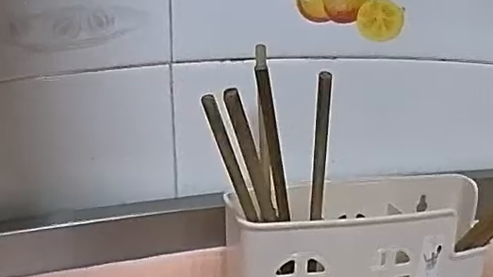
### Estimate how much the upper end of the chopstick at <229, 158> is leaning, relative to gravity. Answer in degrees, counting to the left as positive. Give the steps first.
Ends: upper <205, 94>; lower <253, 222>
Axis, lower to upper (right, down, forward): [-0.26, -0.77, -0.59]
Up: [0.00, -0.97, -0.25]
Result: 17

